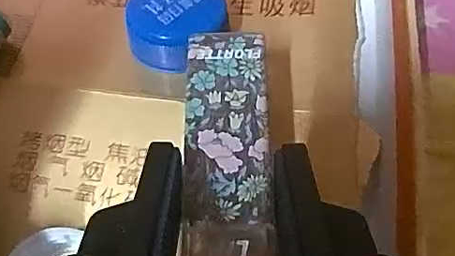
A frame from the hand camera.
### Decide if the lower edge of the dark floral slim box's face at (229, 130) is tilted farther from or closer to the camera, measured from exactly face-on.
Closer to the camera.

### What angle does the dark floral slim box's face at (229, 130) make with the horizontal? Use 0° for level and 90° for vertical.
2 degrees.

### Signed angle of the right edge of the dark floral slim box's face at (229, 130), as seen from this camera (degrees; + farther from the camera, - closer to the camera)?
-5

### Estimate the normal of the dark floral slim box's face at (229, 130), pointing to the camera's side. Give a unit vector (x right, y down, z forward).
x=-0.08, y=-0.46, z=-0.88

